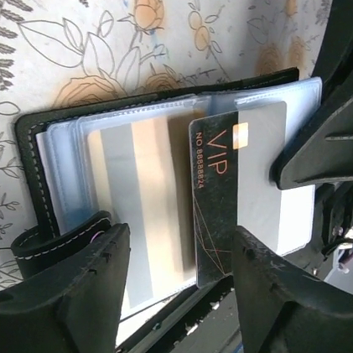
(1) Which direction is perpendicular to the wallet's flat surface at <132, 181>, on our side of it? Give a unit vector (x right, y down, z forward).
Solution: (0.55, 0.25, -0.80)
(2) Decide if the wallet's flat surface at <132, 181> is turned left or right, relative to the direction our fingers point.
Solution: right
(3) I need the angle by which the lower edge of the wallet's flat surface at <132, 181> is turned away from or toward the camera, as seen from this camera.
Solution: 17 deg away
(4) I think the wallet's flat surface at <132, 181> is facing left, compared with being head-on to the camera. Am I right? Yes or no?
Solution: no
